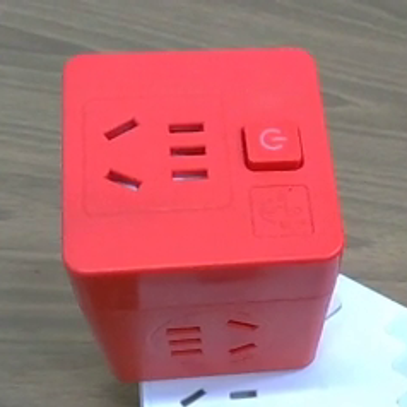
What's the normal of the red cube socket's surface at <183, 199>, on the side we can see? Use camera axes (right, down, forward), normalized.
[0.04, -0.57, -0.82]

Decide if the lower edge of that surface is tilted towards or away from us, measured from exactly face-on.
Towards

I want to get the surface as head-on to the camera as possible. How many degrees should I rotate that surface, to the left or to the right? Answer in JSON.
{"turn": "left", "degrees": 1}

